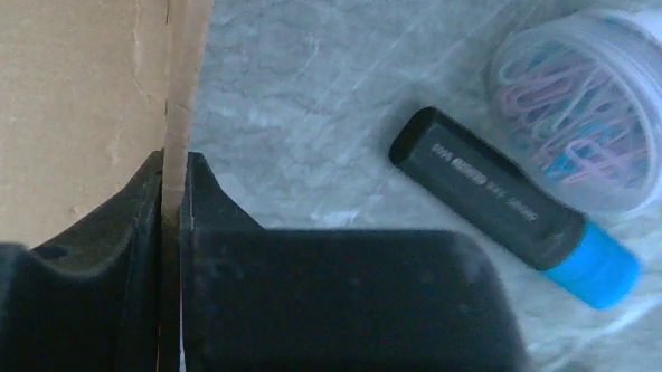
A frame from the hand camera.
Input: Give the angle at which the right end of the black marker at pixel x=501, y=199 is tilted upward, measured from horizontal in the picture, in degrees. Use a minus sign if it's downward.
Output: -39
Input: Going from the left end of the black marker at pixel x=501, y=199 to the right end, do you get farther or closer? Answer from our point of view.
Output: Farther.
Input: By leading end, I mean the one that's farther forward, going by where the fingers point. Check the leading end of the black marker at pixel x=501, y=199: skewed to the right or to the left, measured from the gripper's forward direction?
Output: To the left.
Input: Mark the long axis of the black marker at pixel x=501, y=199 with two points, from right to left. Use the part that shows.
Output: x=623, y=297 and x=407, y=123
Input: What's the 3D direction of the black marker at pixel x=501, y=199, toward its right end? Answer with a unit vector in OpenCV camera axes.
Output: x=0.71, y=0.54, z=0.44
